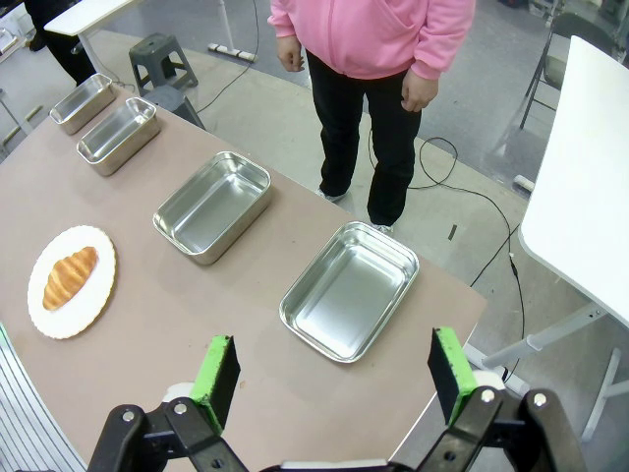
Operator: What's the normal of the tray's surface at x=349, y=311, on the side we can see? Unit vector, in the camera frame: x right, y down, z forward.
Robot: x=-0.03, y=-0.49, z=-0.87
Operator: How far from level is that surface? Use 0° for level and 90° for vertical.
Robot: 1 degree
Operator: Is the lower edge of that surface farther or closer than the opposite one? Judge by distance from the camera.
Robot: closer
